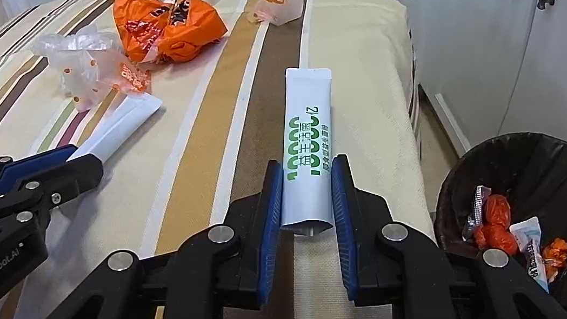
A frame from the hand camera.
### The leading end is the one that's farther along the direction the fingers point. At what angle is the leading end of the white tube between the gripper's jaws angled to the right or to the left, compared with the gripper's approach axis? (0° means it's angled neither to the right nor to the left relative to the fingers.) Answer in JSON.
{"direction": "none", "degrees": 0}

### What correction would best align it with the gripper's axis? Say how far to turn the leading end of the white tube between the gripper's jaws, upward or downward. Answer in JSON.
{"turn": "down", "degrees": 27}

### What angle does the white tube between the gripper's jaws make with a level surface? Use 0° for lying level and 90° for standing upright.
4°

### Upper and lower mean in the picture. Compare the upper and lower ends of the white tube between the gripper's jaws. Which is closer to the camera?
lower

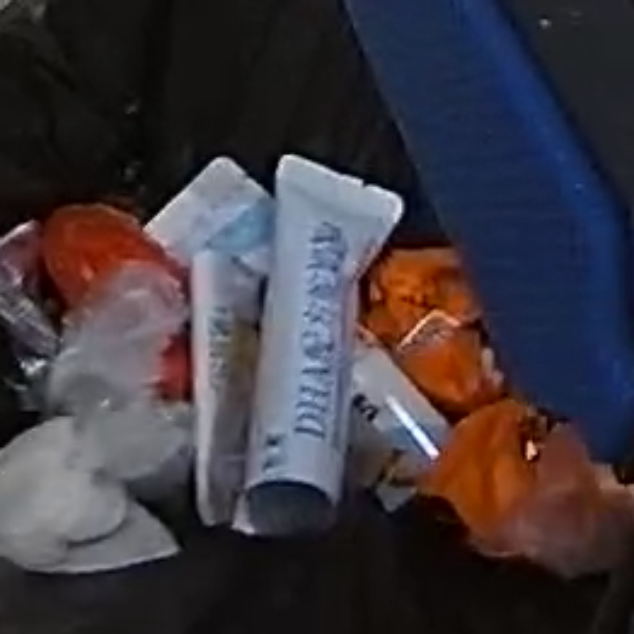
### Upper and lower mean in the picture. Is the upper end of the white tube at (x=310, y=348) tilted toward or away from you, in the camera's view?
away

